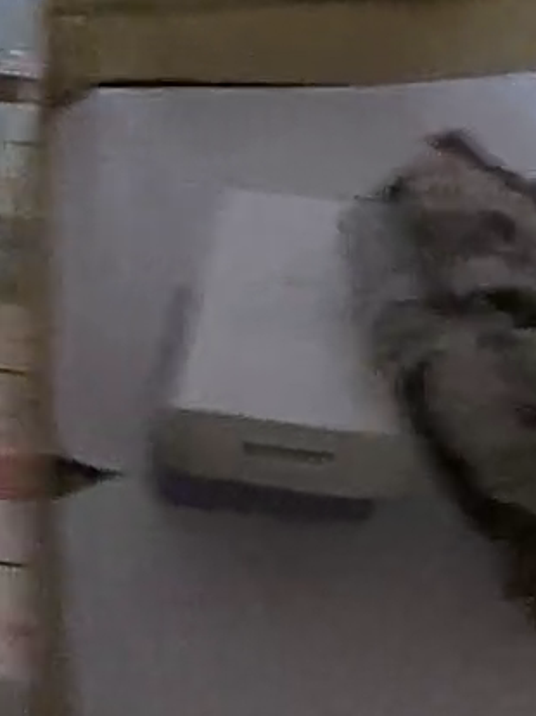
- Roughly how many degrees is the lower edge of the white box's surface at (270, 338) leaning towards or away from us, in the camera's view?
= 34° towards.
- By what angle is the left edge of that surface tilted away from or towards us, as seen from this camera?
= 3° towards.
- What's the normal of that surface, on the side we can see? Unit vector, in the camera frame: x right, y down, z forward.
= (0.05, -0.54, -0.84)
